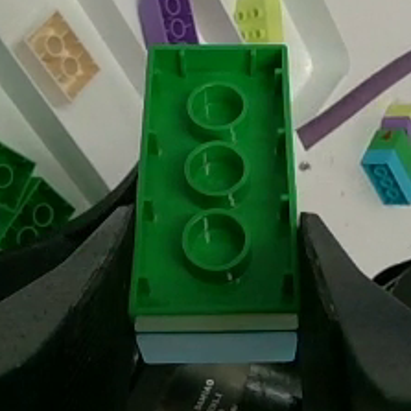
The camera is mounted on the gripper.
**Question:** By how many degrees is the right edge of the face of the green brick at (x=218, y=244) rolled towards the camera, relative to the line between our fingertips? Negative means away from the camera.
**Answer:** -2

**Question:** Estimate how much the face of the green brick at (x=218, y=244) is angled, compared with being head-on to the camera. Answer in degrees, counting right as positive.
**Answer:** 0

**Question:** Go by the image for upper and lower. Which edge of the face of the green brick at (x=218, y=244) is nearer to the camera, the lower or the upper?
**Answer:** the lower edge

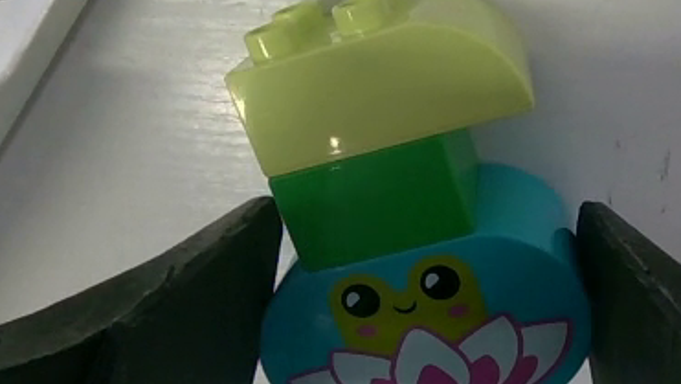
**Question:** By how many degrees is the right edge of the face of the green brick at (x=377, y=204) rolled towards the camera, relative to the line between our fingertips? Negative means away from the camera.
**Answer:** 1

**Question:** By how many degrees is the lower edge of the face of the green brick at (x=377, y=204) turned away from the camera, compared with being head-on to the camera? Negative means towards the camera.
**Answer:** 23

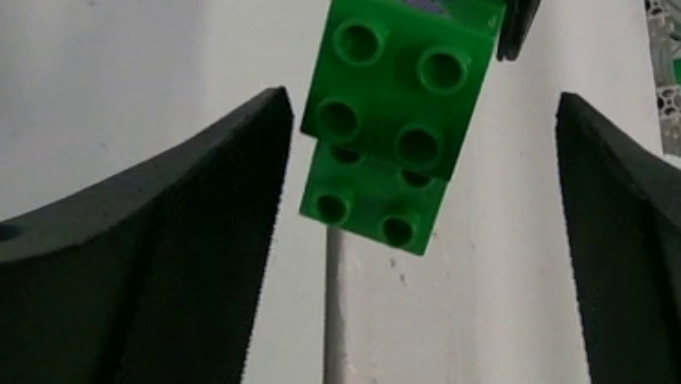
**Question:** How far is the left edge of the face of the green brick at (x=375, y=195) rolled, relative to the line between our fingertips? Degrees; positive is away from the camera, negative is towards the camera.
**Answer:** 6

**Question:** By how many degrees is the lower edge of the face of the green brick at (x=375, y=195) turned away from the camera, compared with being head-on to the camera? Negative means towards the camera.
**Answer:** 27

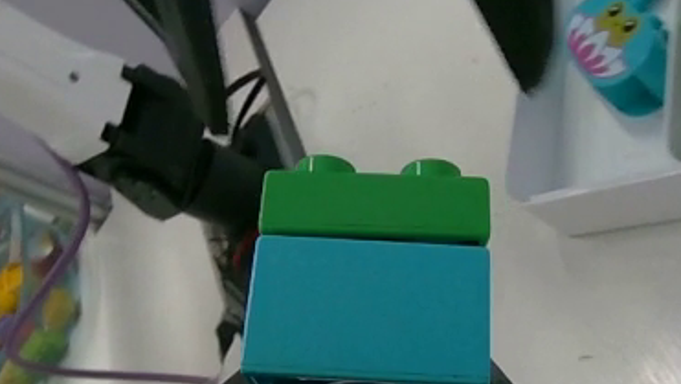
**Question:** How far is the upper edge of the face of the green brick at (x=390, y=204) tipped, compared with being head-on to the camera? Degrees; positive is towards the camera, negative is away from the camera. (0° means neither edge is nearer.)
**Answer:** -30

